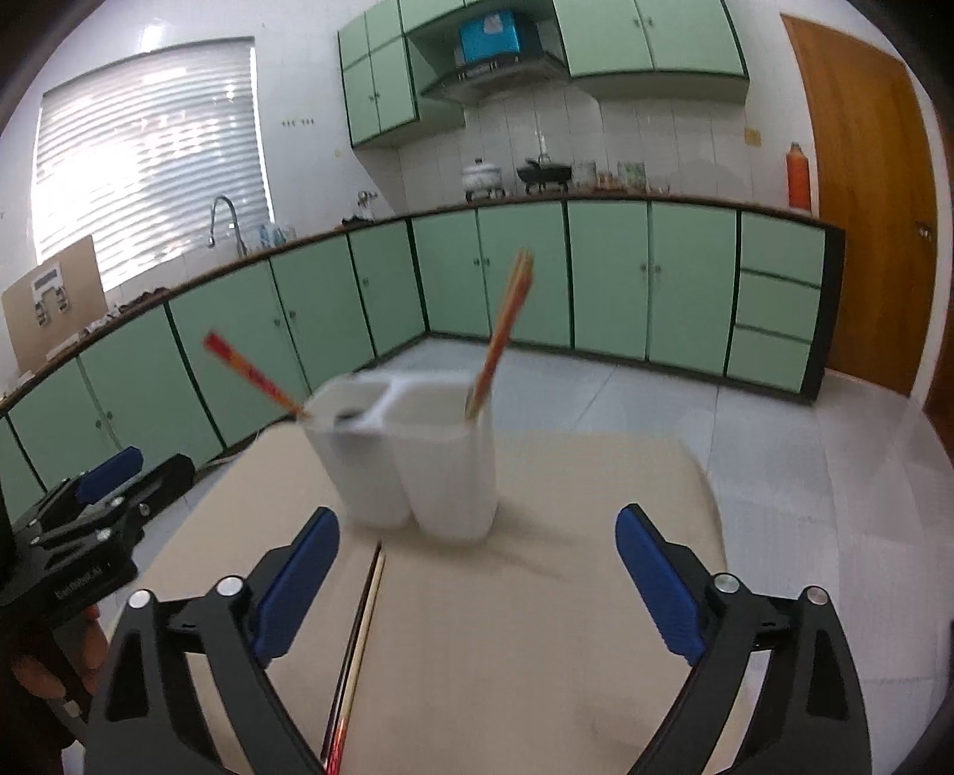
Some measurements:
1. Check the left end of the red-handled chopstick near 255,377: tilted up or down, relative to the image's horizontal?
Up.
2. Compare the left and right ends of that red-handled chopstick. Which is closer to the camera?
The left end.
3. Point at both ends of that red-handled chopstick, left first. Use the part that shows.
206,336 and 307,417
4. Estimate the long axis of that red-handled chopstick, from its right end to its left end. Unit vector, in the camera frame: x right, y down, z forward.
(-0.48, -0.58, -0.66)
